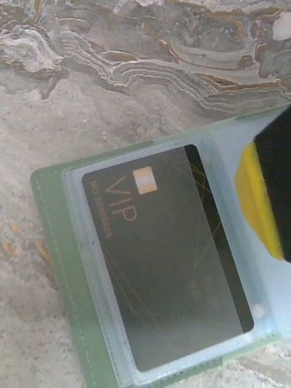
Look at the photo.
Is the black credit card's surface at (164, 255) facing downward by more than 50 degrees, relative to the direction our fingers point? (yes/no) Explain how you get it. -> Normal (right, down, forward): (0.13, -0.08, -0.99)
Fingers: (0.00, -0.48, 0.88)
Result: No.
